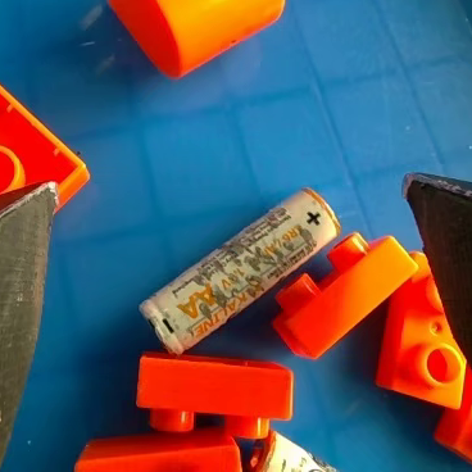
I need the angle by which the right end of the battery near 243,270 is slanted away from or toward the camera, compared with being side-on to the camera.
11 degrees away from the camera
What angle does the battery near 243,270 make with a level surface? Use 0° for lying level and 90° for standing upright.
1 degree
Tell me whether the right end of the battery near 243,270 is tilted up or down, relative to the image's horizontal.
up
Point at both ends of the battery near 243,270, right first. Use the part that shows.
330,207 and 155,333
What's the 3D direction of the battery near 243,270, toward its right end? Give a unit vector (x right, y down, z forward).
[0.80, -0.57, 0.21]
